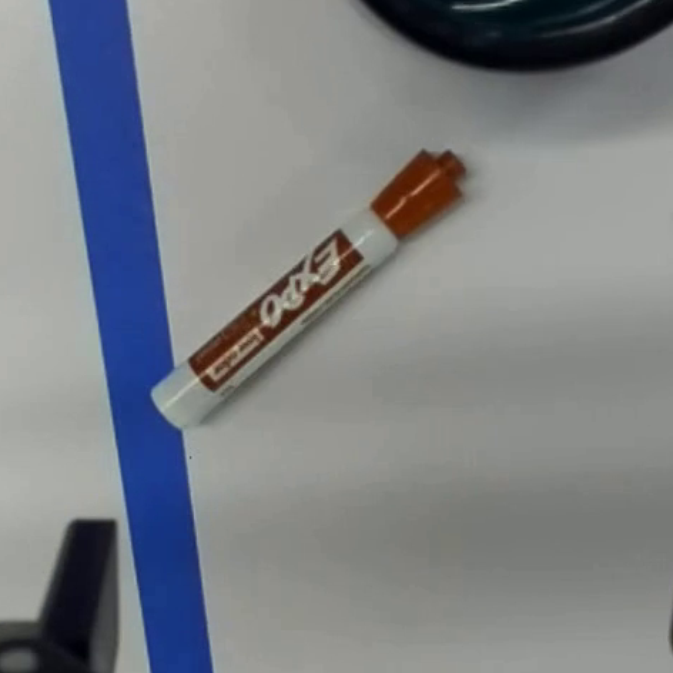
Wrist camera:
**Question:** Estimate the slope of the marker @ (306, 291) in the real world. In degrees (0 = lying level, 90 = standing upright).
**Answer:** 2 deg

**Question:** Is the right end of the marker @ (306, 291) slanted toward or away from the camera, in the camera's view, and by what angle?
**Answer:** toward the camera by 6 deg

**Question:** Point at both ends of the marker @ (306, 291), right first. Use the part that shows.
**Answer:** (459, 160) and (163, 415)

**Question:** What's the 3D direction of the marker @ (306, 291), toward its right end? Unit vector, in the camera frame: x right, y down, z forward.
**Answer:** [0.76, -0.64, -0.10]

